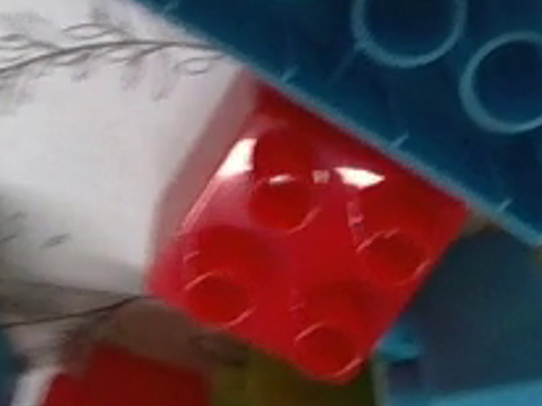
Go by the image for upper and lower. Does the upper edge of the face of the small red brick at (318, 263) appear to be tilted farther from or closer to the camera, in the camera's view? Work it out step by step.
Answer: Normal (right, down, forward): [0.01, 0.50, -0.86]
Result: closer to the camera
